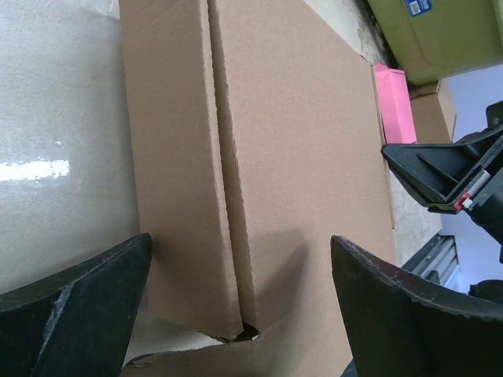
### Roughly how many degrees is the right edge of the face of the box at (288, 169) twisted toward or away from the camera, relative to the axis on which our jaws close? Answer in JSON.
{"direction": "away", "degrees": 52}

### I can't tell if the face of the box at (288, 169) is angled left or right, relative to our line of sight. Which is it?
Right

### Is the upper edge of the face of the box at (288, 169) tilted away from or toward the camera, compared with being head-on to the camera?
Away

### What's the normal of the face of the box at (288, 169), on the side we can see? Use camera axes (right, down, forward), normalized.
x=0.79, y=-0.12, z=-0.60

